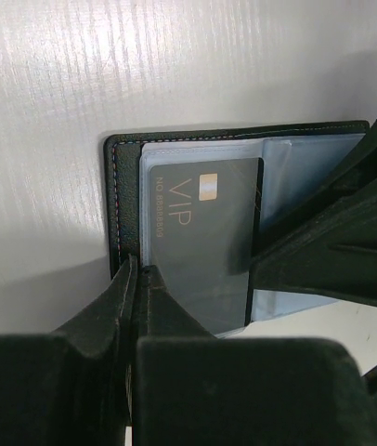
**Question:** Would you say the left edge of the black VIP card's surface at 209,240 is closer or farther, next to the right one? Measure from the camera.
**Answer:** closer

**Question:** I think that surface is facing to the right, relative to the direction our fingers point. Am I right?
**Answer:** yes

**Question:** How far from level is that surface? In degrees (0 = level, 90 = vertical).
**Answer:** 5°

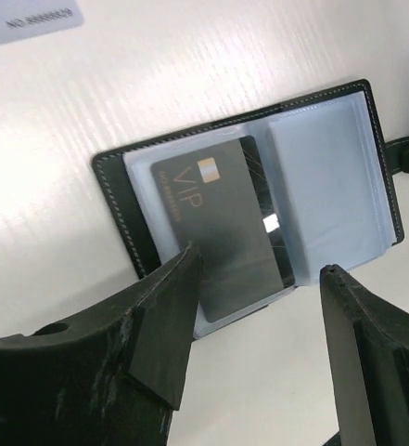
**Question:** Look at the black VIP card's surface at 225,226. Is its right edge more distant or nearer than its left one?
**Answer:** more distant

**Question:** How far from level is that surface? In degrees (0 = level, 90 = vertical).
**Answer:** 1°

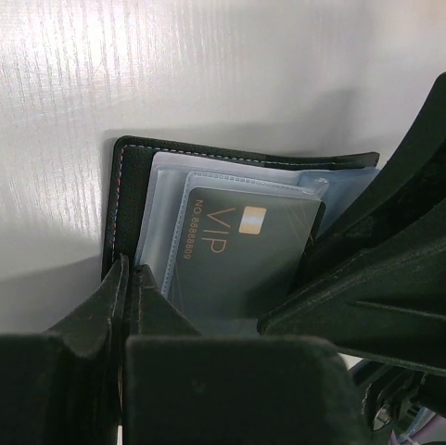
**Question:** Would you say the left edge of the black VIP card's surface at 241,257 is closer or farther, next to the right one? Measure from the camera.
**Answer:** closer

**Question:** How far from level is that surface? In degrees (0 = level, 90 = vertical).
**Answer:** 24°

